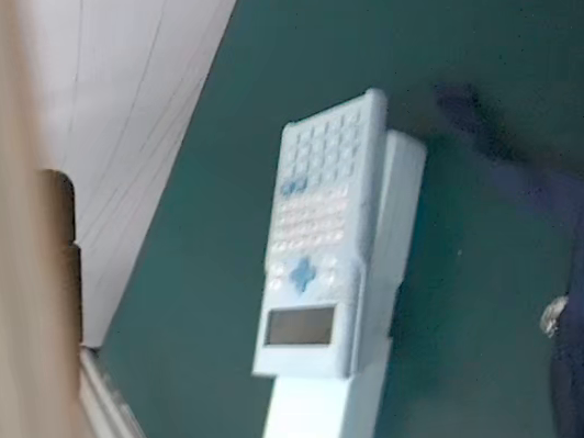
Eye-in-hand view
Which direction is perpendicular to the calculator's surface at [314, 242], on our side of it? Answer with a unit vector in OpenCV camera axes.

[-0.74, -0.25, -0.62]

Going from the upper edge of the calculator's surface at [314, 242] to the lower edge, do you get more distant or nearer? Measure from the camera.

Nearer

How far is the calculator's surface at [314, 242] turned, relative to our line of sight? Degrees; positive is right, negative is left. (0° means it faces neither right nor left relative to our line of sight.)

-48

